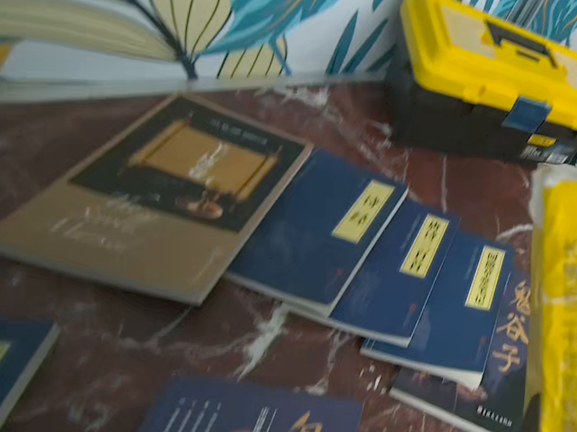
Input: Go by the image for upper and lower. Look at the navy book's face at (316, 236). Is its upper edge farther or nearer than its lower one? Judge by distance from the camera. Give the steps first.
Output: Normal (right, down, forward): (0.00, -0.63, -0.78)
Result: farther
